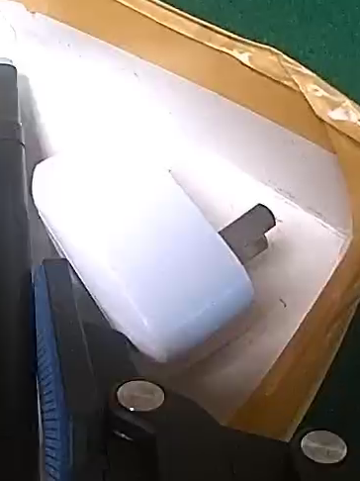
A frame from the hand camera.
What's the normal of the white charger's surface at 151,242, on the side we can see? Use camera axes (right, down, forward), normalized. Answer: [0.08, -0.44, -0.89]
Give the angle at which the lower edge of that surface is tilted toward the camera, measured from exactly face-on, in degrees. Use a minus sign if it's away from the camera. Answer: 26
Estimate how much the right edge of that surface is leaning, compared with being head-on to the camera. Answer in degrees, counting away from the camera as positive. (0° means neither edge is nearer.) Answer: 3
